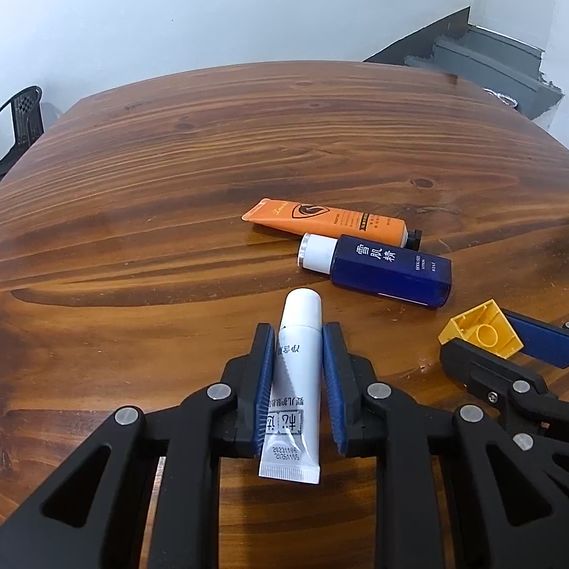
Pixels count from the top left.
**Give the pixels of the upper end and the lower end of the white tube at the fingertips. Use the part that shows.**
(303, 288) and (289, 482)

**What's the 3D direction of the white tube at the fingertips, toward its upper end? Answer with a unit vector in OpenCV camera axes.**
[0.09, -0.81, 0.58]

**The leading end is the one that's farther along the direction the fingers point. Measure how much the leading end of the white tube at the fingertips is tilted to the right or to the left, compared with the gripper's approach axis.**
right by 5 degrees

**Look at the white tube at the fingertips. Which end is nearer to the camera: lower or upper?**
lower

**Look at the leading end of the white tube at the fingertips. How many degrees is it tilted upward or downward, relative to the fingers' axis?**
up by 33 degrees

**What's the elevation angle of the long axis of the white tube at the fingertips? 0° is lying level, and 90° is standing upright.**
2 degrees

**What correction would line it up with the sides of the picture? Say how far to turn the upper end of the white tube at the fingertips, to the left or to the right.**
turn it left by 4 degrees

